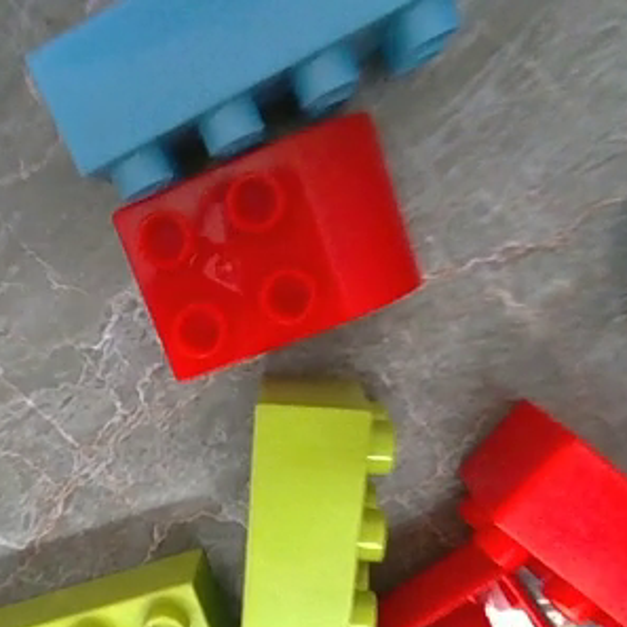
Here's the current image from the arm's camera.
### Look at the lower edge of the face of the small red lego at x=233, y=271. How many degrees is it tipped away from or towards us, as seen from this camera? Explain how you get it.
Normal (right, down, forward): x=0.10, y=0.10, z=-0.99
Result: Away from us by 3 deg.

